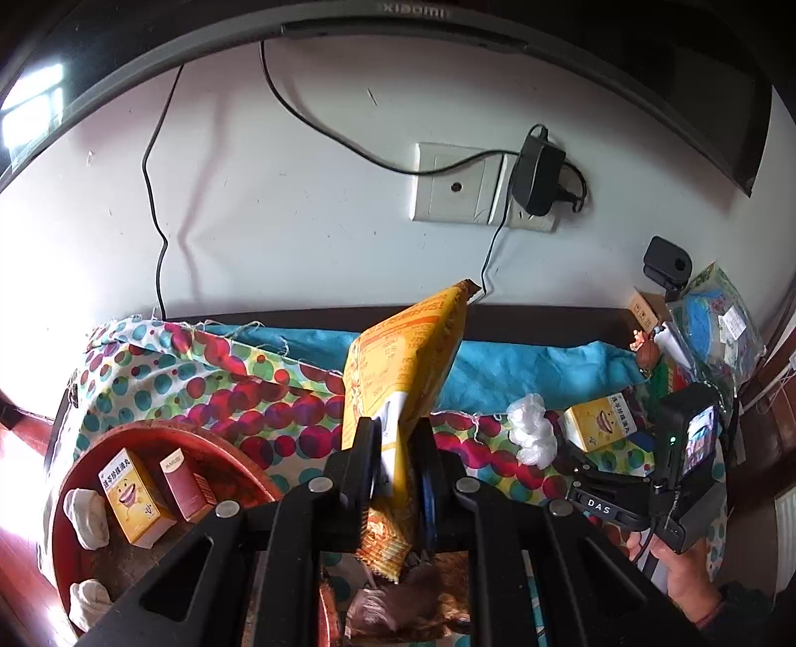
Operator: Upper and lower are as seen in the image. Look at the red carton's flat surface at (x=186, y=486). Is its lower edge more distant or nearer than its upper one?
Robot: nearer
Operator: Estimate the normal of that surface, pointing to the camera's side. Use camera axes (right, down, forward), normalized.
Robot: x=0.07, y=-0.67, z=-0.74
